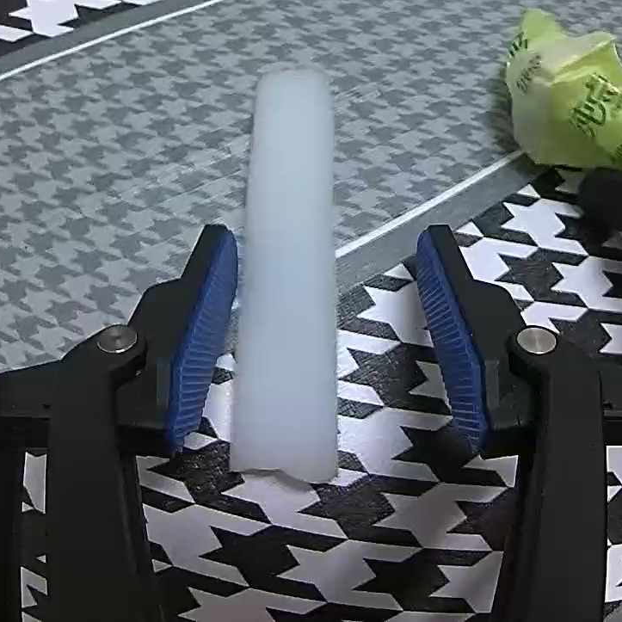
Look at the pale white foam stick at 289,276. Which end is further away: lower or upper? the upper end
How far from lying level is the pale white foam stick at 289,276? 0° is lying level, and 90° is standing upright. 1 degree
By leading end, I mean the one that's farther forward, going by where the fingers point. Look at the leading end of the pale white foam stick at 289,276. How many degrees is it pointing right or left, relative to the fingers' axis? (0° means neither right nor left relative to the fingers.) 0 degrees
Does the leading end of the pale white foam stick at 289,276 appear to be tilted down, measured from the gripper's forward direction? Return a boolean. false
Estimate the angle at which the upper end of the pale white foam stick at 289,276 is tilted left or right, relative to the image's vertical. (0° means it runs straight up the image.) right by 2 degrees
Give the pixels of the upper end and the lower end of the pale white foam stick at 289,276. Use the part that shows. 296,68 and 285,481
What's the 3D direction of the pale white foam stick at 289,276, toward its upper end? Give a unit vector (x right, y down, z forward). x=0.01, y=-0.96, z=0.27
